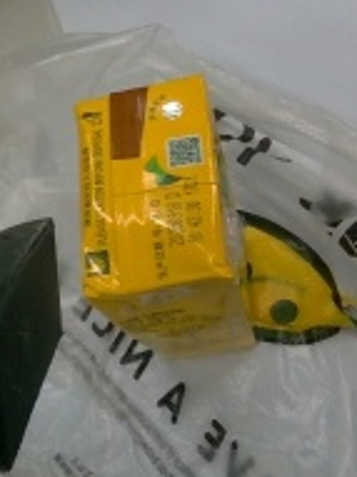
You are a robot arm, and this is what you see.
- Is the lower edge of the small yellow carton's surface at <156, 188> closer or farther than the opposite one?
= Closer.
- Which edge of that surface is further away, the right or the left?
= Left.
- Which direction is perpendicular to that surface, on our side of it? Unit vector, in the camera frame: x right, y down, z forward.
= [-0.17, -0.36, -0.92]
